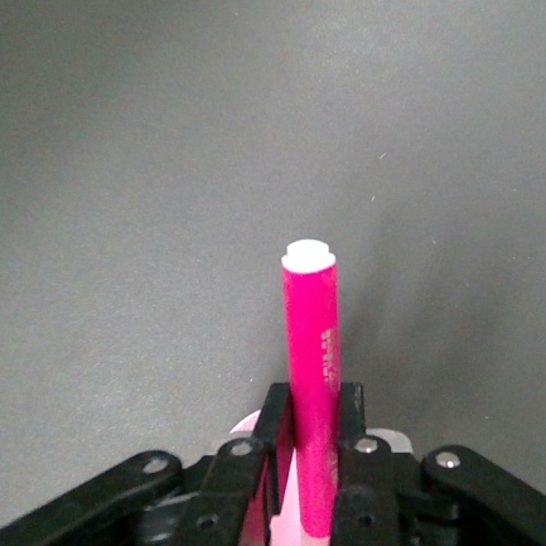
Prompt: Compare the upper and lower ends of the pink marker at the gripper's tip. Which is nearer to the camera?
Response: upper

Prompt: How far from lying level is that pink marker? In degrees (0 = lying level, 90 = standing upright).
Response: 27°

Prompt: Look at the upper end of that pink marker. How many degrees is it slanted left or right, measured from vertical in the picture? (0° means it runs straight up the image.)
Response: left by 2°

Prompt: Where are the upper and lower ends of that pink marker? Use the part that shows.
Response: (309, 239) and (319, 537)

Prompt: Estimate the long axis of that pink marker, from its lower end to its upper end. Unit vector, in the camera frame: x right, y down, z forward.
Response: [-0.05, -0.94, -0.33]

